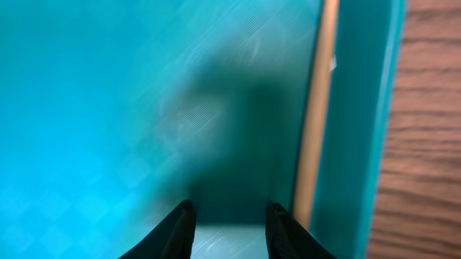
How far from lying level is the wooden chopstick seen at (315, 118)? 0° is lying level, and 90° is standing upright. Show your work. Ends: upper (331, 0); lower (298, 227)
Axis, lower to upper (right, down, forward): (0.08, -0.98, -0.18)
Up: (-0.03, 0.16, -0.99)
Result: 1 deg
